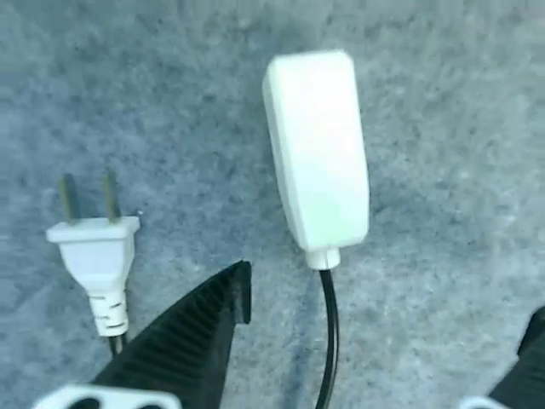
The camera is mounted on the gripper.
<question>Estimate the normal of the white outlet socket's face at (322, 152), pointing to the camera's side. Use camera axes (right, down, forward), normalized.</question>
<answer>(-0.02, 0.08, -1.00)</answer>
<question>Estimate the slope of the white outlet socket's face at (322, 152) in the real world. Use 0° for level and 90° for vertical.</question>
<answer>2°</answer>
